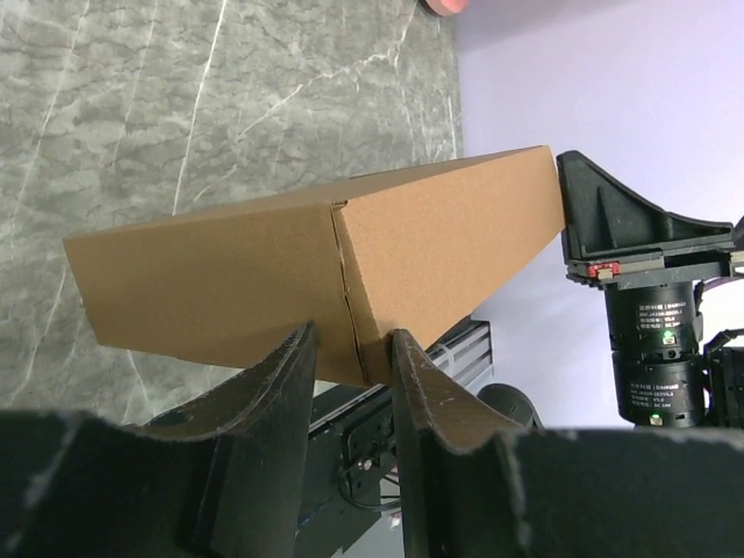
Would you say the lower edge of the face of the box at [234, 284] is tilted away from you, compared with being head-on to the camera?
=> Yes.
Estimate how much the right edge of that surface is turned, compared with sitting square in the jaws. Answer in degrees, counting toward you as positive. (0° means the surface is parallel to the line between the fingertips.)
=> 31
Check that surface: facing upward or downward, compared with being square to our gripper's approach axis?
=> Upward.
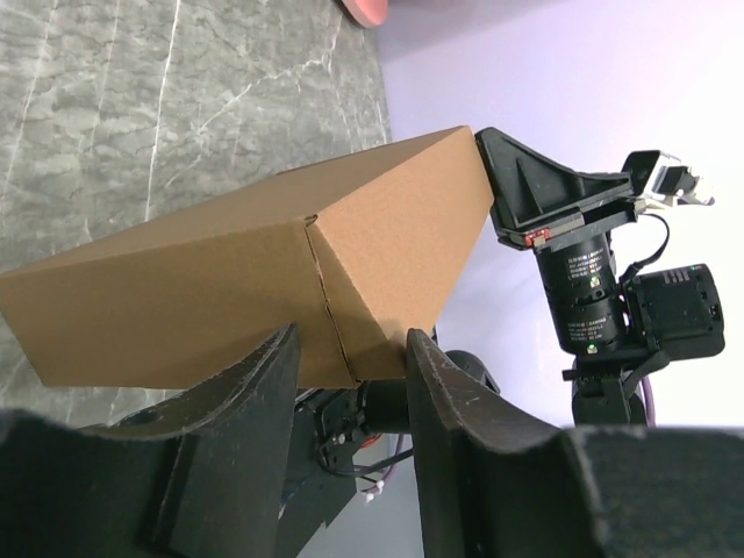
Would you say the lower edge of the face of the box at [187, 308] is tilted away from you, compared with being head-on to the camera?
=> Yes.
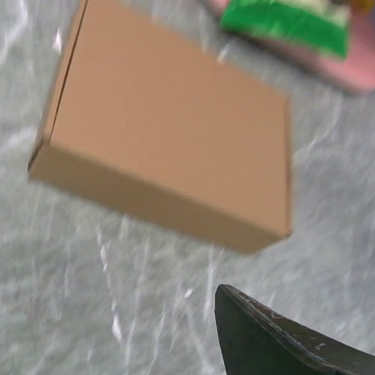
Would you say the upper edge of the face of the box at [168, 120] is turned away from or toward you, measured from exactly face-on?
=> Away from me.
